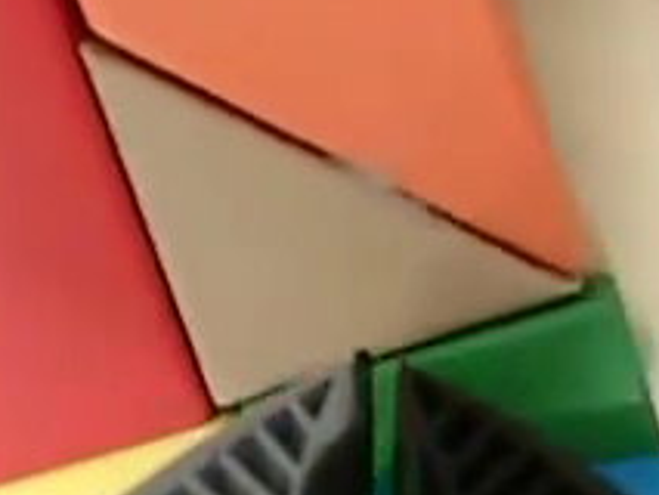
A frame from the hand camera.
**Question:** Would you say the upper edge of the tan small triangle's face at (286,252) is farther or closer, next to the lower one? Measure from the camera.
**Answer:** closer

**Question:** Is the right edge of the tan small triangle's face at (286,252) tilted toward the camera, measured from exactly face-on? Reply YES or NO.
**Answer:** YES

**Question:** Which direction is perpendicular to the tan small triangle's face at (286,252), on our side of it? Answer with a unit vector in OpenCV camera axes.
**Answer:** x=-0.13, y=0.37, z=-0.92

